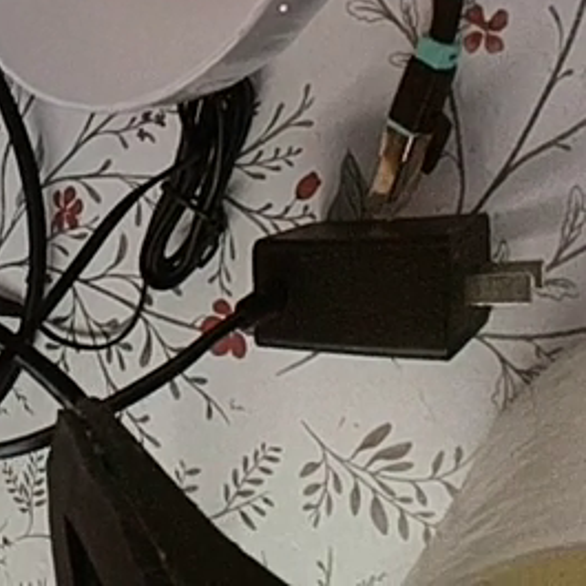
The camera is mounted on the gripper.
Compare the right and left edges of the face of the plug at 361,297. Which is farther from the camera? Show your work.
Normal (right, down, forward): [-0.45, 0.19, -0.87]
Result: left

